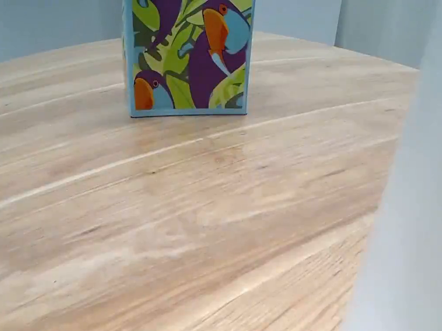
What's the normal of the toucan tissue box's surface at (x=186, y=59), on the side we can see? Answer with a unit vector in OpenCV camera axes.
[0.18, 0.37, -0.91]
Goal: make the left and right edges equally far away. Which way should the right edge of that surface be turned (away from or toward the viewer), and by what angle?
Turn it toward the viewer by 7°
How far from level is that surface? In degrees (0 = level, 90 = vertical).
90°
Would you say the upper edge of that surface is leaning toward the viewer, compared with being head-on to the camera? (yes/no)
Yes
